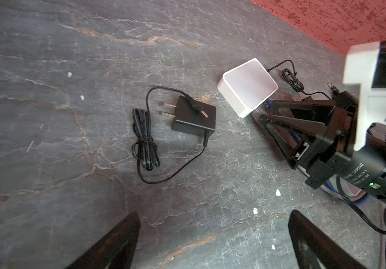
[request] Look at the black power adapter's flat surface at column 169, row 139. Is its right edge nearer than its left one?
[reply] No
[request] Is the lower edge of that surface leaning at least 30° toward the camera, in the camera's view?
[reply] No
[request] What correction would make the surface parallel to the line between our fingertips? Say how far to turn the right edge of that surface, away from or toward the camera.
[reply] Turn it 23° toward the camera
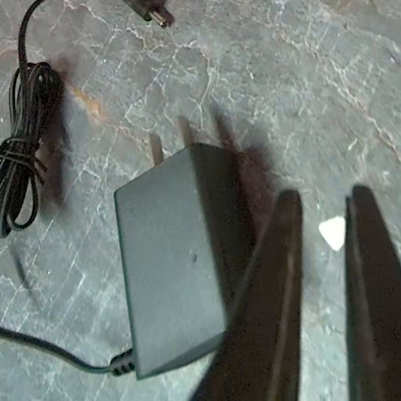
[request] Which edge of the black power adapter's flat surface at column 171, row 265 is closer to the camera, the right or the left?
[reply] Right
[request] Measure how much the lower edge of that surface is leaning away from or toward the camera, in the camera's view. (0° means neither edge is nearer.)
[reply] 0°
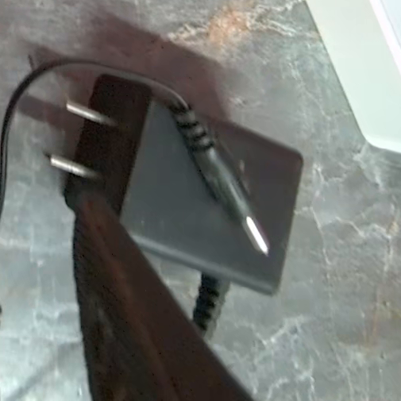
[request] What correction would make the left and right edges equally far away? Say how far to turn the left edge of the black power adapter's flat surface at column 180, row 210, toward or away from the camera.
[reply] Turn it 36° away from the camera
